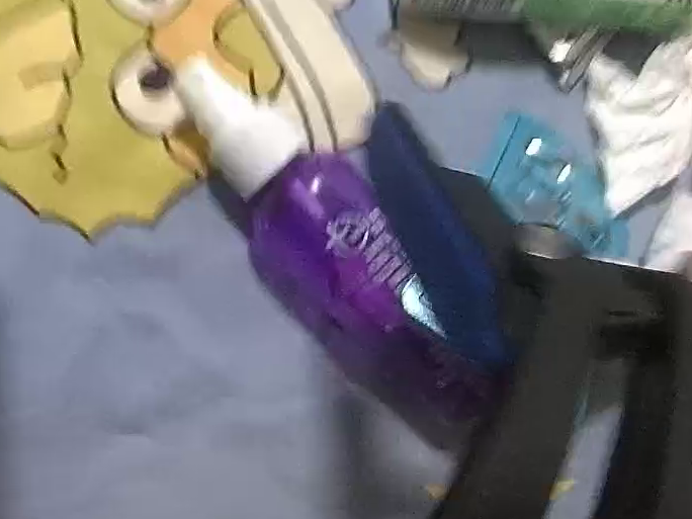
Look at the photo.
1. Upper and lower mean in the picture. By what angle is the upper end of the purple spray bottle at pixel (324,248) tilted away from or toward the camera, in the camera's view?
8° toward the camera
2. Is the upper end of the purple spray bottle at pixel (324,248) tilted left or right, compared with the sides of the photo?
left
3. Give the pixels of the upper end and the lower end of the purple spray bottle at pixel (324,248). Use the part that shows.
(193,57) and (453,432)
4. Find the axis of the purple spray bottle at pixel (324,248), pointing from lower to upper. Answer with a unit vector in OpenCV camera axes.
[-0.56, -0.81, -0.15]
